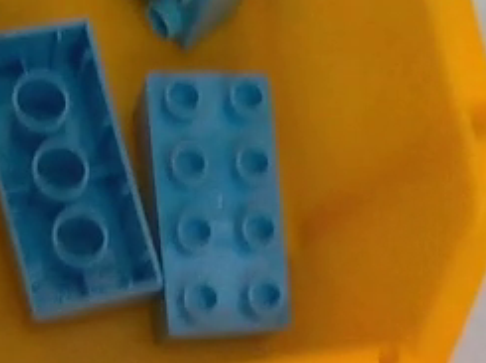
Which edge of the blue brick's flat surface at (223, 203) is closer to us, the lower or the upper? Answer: lower
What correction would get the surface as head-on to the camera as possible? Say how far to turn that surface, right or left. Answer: turn it 11° left
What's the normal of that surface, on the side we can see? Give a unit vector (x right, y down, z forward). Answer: (0.21, -0.33, -0.92)
